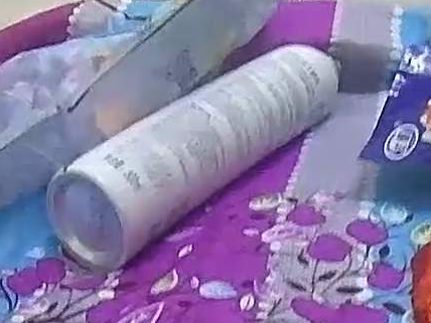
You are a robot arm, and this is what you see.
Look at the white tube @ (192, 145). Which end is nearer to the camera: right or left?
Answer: the left end
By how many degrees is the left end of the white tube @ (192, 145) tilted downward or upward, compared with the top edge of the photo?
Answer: downward by 34°
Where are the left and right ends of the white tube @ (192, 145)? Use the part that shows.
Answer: (61, 243) and (333, 59)
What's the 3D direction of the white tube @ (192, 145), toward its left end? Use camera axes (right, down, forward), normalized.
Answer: x=-0.60, y=0.42, z=-0.68
